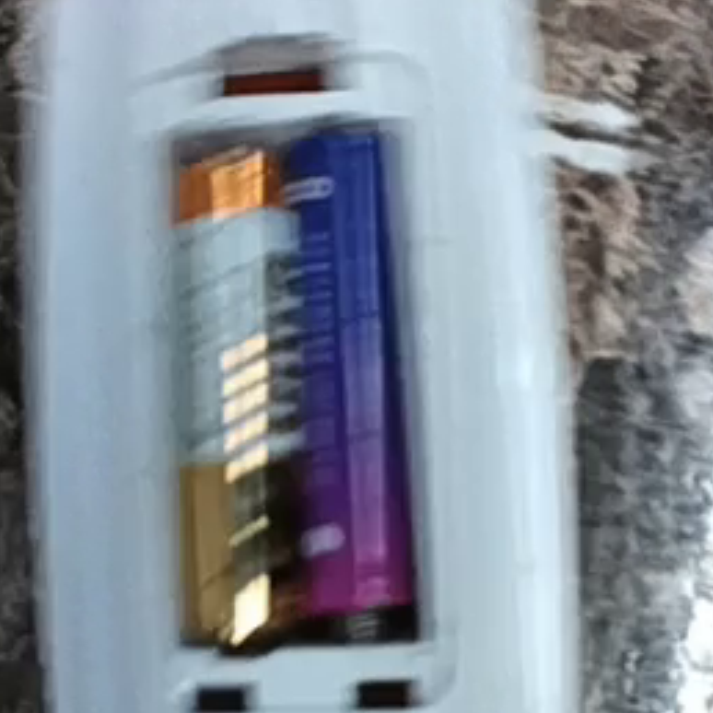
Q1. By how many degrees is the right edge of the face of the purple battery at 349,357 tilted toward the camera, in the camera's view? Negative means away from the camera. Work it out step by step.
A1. Normal (right, down, forward): x=0.01, y=-0.19, z=-0.98
Result: 0

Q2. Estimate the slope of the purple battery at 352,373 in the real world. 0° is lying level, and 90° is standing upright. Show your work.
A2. Ends: lower 362,615; upper 340,130
Axis, upper to lower (right, down, forward): x=0.04, y=0.98, z=-0.19
Up: x=-0.02, y=-0.19, z=-0.98
Result: 0°

